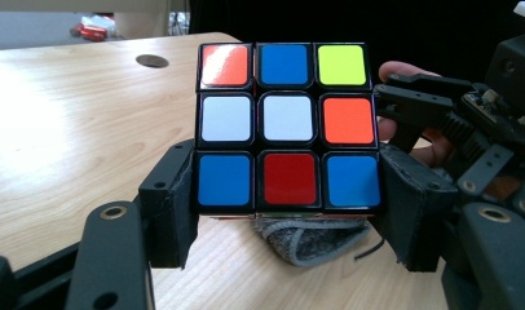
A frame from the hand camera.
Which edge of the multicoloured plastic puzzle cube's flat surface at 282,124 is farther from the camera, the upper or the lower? upper
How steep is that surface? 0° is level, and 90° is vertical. 41 degrees
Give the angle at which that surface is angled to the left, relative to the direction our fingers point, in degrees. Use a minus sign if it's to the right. 4
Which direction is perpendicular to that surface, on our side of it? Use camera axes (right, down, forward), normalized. (-0.02, -0.24, -0.97)
